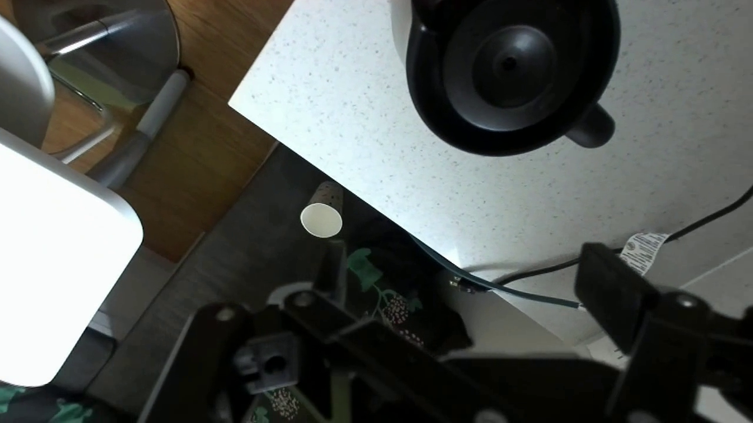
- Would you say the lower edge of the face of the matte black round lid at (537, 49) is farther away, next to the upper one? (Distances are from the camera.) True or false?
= true
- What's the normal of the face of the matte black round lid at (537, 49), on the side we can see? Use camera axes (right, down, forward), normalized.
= [-0.02, 0.60, -0.80]
